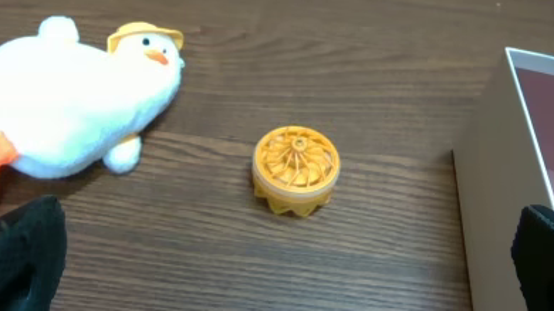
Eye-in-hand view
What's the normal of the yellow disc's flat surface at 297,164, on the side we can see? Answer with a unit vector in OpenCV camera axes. (0.10, -0.64, -0.76)
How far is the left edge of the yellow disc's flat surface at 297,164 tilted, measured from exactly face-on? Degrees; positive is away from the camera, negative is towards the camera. -10
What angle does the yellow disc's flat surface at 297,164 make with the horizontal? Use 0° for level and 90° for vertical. 2°
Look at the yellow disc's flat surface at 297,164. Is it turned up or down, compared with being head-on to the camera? up
